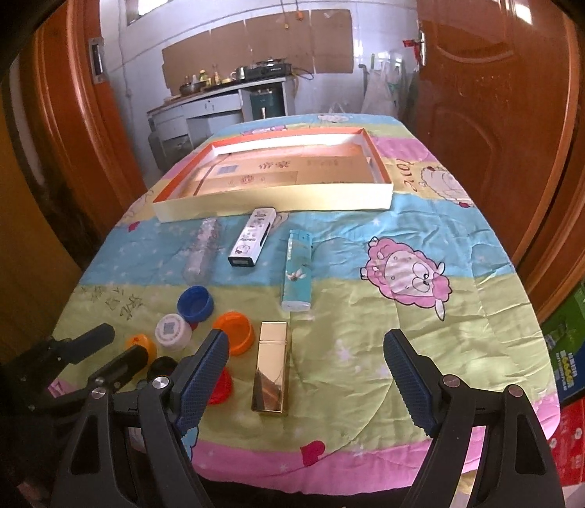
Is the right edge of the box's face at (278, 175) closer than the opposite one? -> Yes.
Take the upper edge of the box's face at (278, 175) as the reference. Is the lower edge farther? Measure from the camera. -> No.
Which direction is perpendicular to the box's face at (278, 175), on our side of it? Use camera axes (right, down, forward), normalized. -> [-0.10, -0.73, -0.68]
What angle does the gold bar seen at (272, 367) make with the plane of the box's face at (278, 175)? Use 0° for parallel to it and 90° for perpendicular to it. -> 1 degree.
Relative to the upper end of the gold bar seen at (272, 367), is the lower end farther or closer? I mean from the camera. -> Closer.
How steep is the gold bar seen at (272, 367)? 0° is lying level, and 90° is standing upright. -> 2 degrees.
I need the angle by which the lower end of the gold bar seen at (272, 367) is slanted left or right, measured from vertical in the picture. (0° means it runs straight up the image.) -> Left by 5 degrees.
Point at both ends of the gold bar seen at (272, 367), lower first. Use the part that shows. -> (268, 414) and (276, 320)
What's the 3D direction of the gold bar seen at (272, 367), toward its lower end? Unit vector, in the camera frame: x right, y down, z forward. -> [-0.06, 0.68, -0.74]
